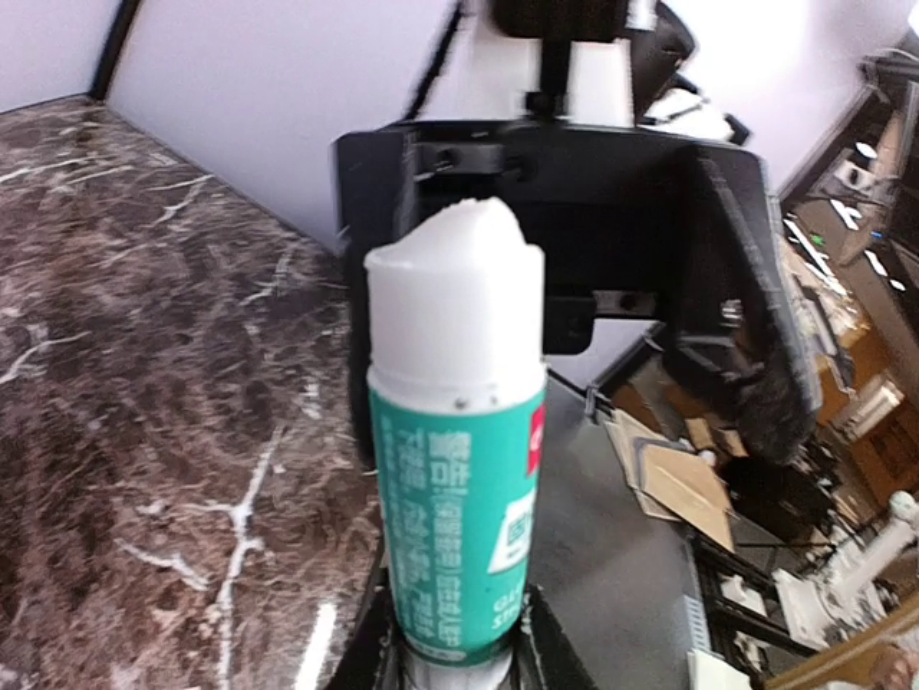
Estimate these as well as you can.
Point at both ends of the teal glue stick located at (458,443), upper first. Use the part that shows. (455,200) and (459,687)
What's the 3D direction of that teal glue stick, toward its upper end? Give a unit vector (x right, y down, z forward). x=-0.01, y=-0.95, z=-0.33
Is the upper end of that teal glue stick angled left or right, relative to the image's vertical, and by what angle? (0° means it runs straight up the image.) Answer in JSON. {"direction": "none", "degrees": 0}
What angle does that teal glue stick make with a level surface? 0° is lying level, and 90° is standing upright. 52°
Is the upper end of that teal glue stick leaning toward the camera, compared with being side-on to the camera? yes
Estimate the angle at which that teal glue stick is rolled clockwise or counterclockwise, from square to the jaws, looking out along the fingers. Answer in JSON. {"direction": "none", "degrees": 0}
